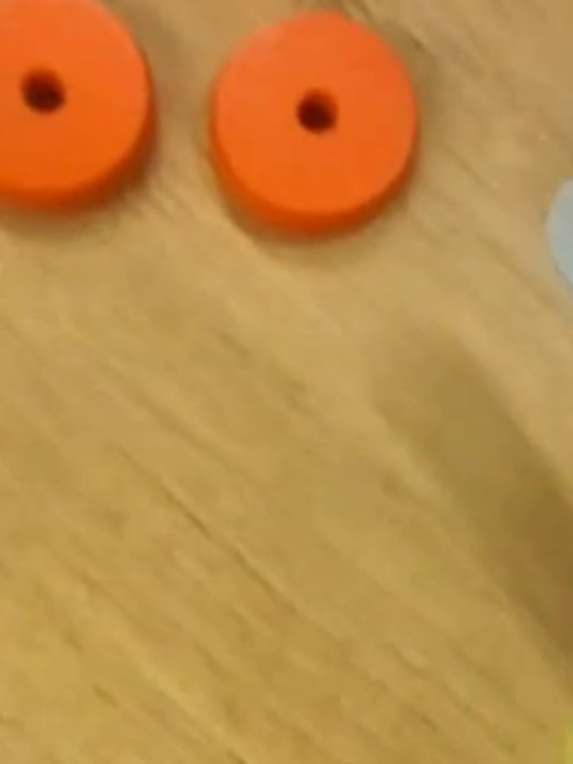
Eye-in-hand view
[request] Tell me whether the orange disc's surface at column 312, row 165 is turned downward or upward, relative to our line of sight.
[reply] upward
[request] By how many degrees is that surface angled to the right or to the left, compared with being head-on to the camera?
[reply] 4 degrees to the right
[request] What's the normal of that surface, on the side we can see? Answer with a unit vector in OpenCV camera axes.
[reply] (0.05, -0.20, -0.98)
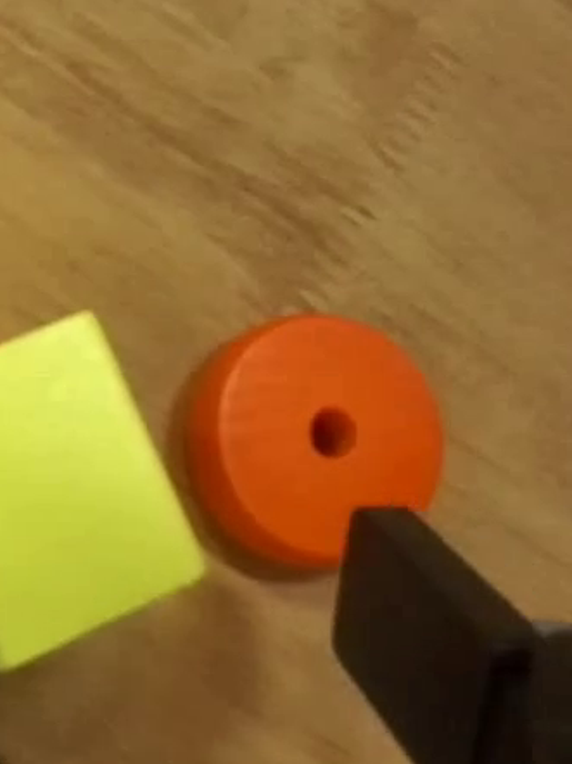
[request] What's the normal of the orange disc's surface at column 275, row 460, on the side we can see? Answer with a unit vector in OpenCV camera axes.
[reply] (0.45, -0.18, -0.87)
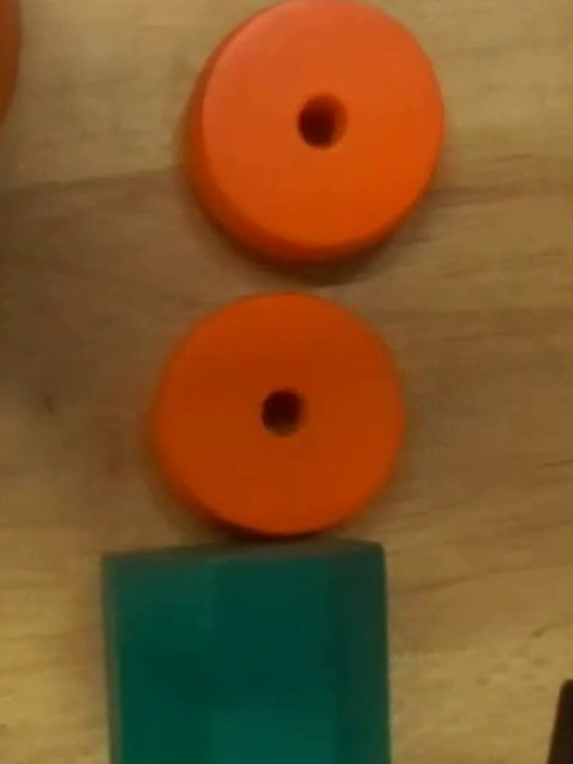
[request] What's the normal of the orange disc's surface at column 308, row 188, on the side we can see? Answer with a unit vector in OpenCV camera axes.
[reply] (0.21, -0.08, -0.97)
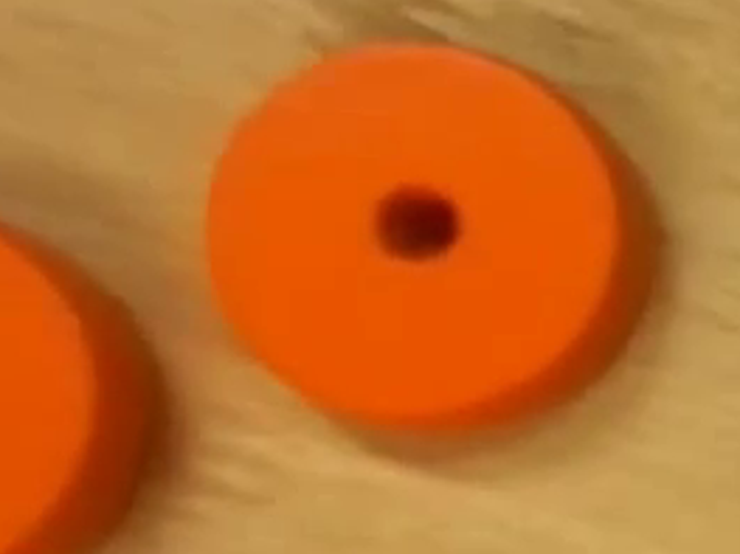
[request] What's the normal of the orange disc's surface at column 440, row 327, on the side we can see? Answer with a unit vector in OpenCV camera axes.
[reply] (-0.31, -0.17, -0.93)
